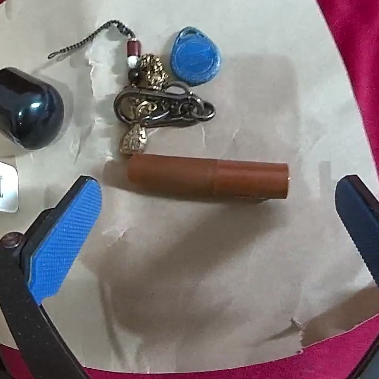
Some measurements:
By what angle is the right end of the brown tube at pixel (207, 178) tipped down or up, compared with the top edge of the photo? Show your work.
Ends: right (289, 181); left (127, 171)
Result: 3° down.
